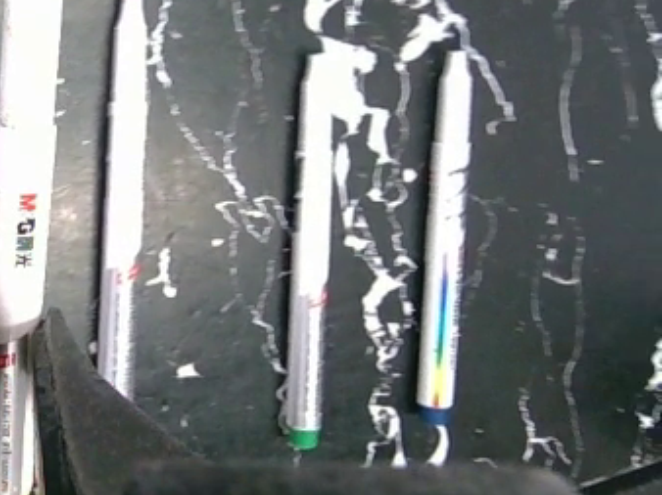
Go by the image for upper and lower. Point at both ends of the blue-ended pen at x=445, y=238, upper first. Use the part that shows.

x=455, y=51 and x=434, y=425

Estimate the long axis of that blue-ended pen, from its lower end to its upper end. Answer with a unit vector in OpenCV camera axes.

[0.03, -0.97, -0.24]

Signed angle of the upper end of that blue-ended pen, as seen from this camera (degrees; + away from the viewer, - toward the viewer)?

-14

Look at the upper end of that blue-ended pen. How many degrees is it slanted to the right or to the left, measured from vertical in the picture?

Right by 3 deg

